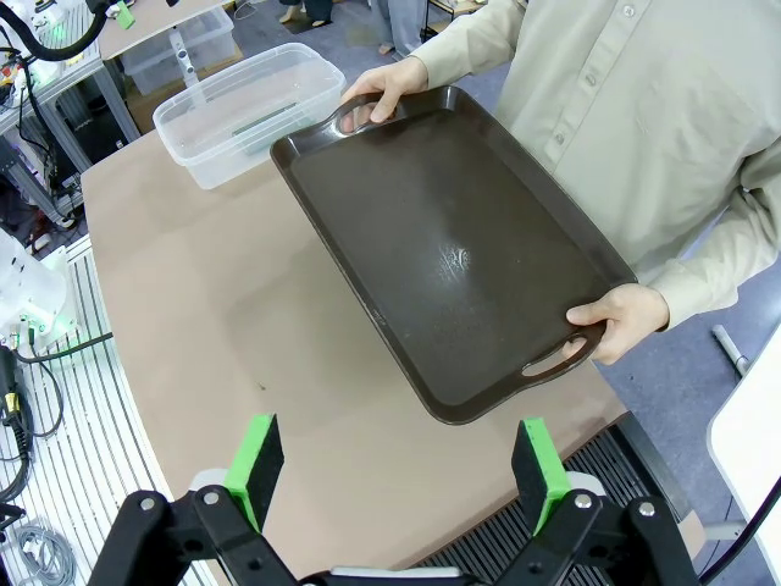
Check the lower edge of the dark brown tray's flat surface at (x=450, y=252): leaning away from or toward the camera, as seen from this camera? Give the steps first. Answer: Normal (right, down, forward): [0.06, -0.47, -0.88]
Result: Toward the camera
